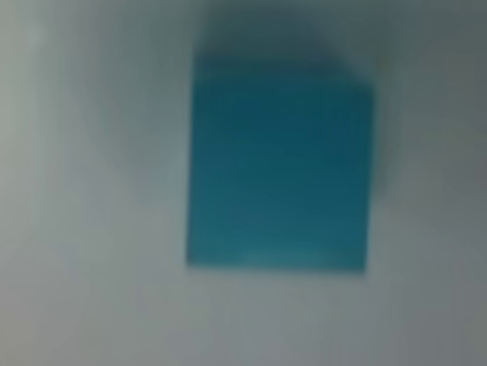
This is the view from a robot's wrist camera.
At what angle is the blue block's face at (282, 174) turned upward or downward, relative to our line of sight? down by 9 deg
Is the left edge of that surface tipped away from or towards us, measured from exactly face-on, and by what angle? towards by 7 deg
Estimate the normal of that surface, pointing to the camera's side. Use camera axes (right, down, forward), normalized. x=0.08, y=0.16, z=-0.98
